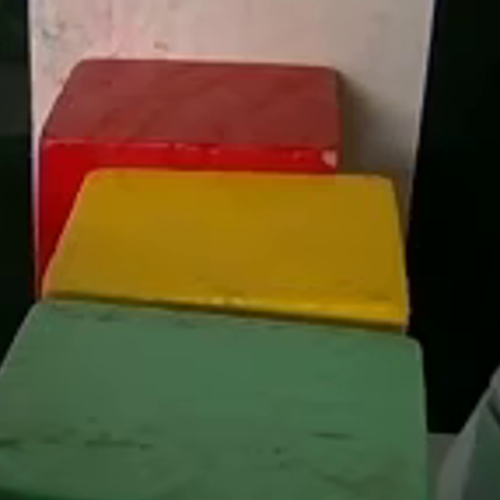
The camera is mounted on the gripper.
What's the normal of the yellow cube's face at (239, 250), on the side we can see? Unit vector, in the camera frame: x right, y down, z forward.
(0.06, -0.93, -0.35)
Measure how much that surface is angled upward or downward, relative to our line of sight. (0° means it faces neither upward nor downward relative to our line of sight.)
69 degrees upward
